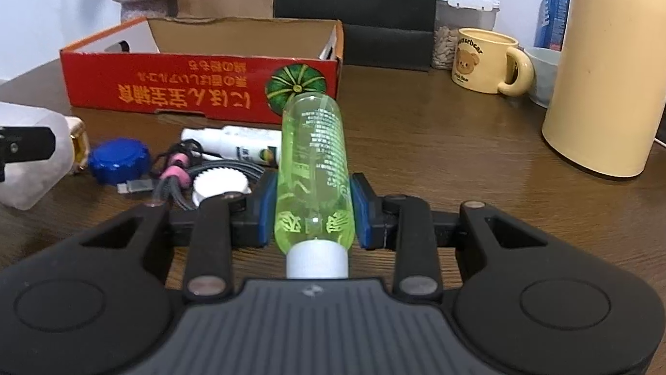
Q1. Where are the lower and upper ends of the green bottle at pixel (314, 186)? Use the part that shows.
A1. (314, 279) and (314, 93)

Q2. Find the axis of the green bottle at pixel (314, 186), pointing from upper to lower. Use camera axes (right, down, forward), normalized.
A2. x=0.04, y=0.74, z=-0.67

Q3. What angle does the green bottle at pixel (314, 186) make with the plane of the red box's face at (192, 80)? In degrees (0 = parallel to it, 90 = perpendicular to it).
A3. 81 degrees

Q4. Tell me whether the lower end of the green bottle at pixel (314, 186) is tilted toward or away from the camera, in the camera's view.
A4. Toward the camera

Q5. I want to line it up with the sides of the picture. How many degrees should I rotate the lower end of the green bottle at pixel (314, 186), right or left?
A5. 0 degrees

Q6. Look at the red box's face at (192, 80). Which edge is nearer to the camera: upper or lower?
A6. The upper edge

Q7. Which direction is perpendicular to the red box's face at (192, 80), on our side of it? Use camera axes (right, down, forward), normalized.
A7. x=-0.02, y=0.64, z=-0.77

